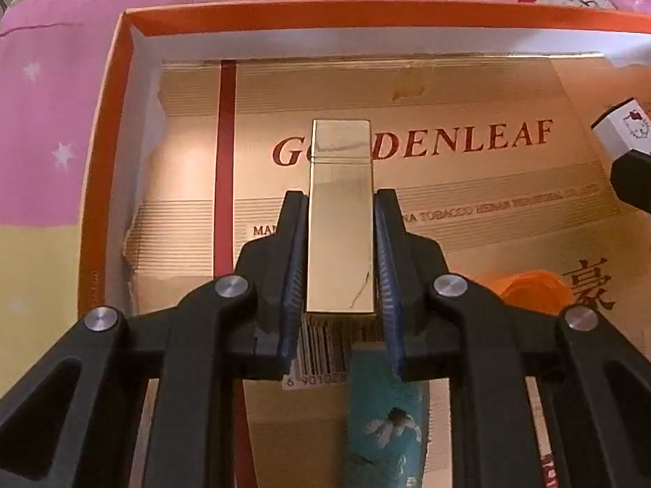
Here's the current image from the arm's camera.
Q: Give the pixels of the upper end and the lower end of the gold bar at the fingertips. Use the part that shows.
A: (342, 120) and (339, 314)
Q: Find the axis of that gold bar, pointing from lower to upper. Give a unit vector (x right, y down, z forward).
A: x=0.03, y=-0.96, z=0.29
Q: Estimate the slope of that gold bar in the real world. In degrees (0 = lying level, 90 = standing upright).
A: 2 degrees
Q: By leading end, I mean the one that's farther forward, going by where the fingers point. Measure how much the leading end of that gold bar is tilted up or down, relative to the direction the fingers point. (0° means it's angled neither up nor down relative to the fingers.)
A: up by 38 degrees
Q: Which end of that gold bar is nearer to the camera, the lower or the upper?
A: lower
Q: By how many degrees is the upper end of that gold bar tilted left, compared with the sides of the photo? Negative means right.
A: -1
